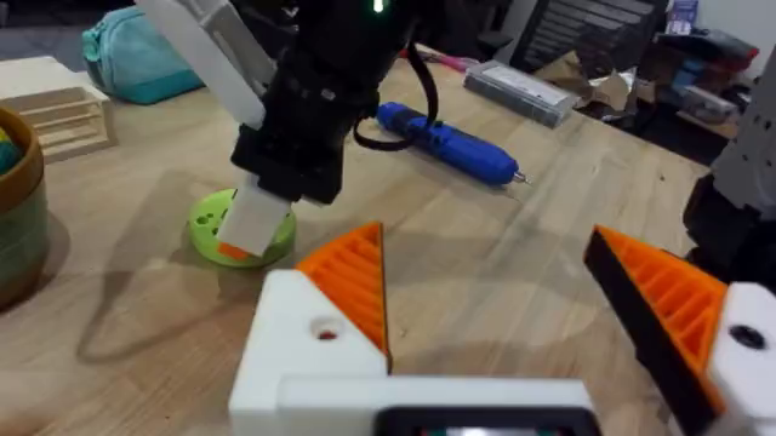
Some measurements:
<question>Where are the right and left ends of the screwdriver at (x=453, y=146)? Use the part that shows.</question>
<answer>(x=528, y=185) and (x=378, y=108)</answer>
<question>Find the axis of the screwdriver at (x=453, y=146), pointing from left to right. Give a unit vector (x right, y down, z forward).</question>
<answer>x=0.79, y=0.49, z=-0.36</answer>
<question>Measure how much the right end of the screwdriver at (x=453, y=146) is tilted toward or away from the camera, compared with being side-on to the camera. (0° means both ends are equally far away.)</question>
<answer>toward the camera by 19°</answer>
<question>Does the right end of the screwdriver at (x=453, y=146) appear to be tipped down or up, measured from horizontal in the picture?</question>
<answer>down</answer>
